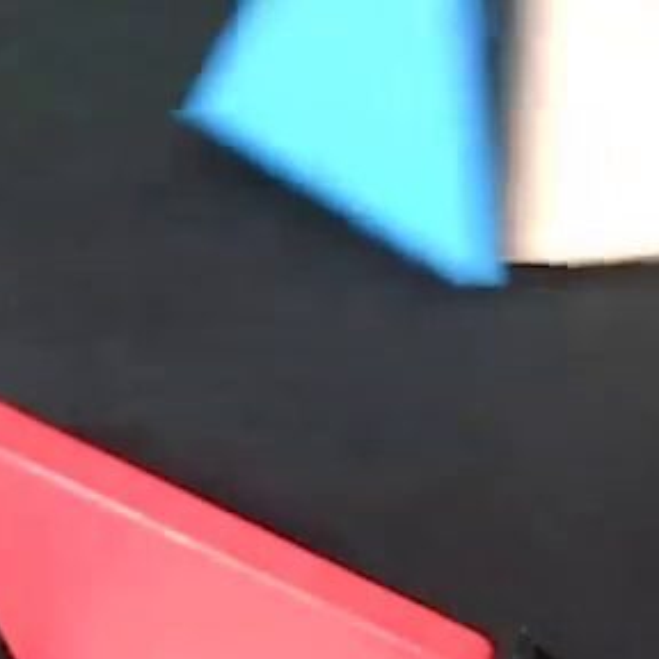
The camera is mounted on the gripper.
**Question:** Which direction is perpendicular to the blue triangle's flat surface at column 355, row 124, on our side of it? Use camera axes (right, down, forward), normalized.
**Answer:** (0.10, 0.25, -0.96)

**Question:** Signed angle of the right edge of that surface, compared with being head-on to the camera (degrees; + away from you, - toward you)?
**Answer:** 7

